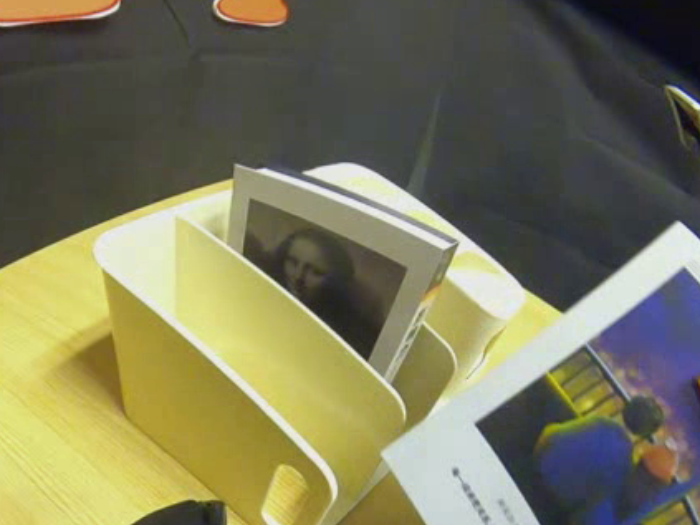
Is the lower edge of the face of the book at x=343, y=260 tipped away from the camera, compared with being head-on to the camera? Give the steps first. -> Normal (right, down, forward): x=-0.52, y=0.25, z=-0.82
Result: yes
